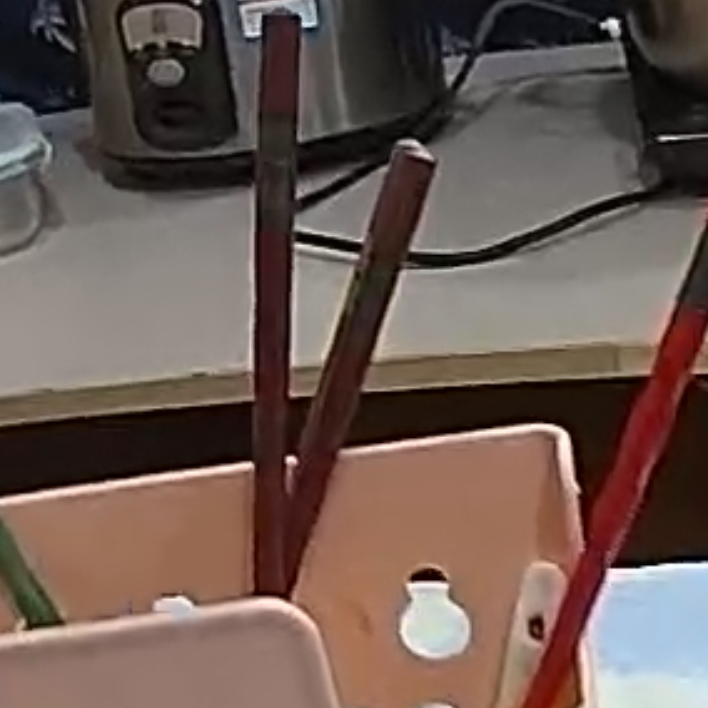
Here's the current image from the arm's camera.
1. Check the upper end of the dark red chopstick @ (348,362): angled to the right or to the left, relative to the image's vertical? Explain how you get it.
Ends: upper (419,142); lower (279,583)
Result: To the right.
